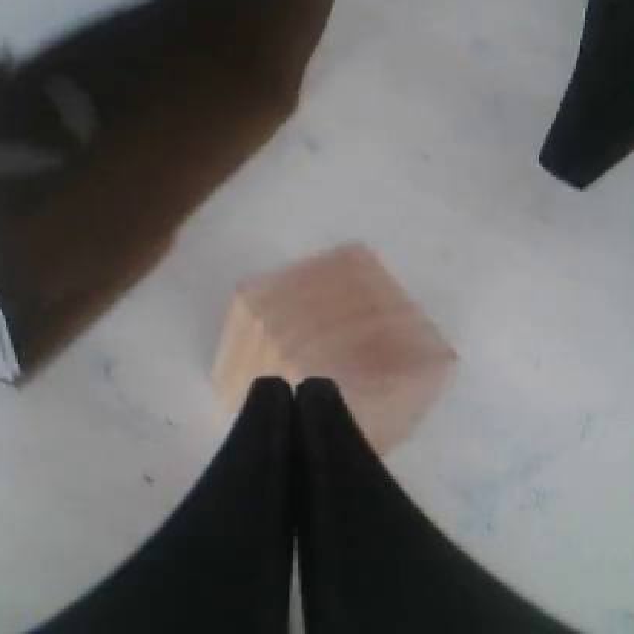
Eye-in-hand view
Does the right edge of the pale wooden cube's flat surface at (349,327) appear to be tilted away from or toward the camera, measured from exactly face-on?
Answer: away
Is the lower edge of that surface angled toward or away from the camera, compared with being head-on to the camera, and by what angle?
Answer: 37 degrees toward
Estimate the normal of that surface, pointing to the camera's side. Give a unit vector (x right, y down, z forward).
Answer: (0.23, -0.59, -0.77)
